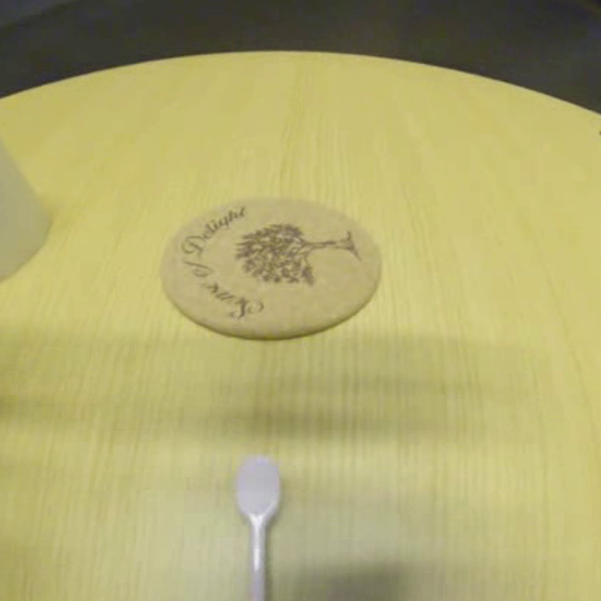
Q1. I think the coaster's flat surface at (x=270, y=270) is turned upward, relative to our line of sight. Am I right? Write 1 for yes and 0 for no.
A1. 1

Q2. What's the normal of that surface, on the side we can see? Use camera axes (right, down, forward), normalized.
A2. [0.04, -0.63, -0.77]

